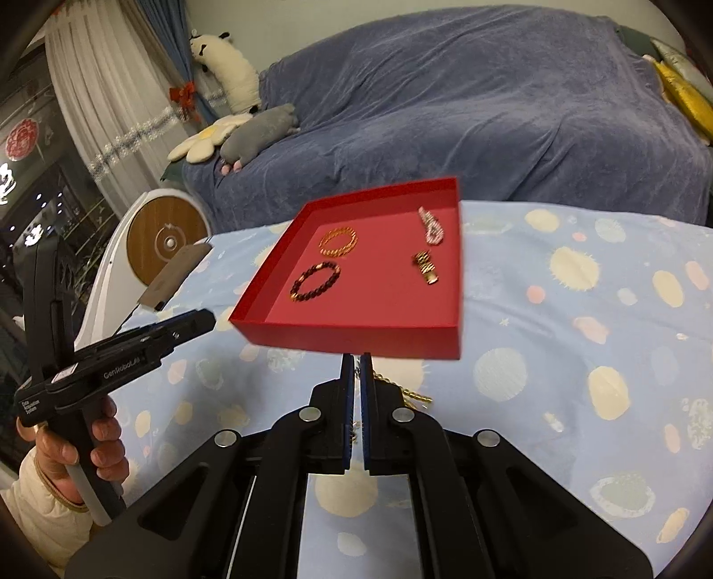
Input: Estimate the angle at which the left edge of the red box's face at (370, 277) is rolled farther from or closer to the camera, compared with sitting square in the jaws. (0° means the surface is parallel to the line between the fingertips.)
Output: 20 deg farther
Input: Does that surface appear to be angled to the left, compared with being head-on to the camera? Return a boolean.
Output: true
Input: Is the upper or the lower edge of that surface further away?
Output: upper
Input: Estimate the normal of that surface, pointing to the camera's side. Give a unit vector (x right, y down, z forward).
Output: (-0.33, -0.65, -0.68)
